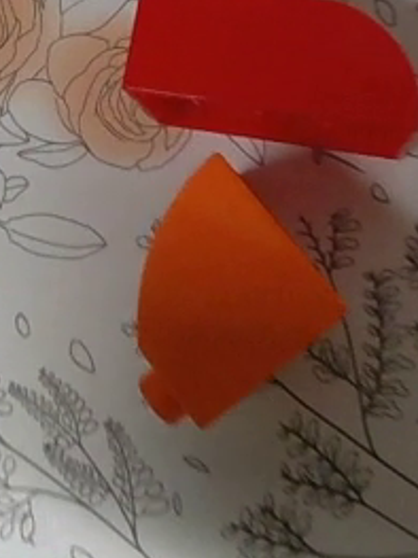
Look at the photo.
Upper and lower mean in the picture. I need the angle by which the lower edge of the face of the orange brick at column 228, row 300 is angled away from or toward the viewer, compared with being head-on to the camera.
Away from the viewer by 2 degrees
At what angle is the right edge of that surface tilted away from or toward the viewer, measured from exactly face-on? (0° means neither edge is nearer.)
Toward the viewer by 8 degrees
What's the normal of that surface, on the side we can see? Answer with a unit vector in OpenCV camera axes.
(-0.16, 0.00, -0.99)
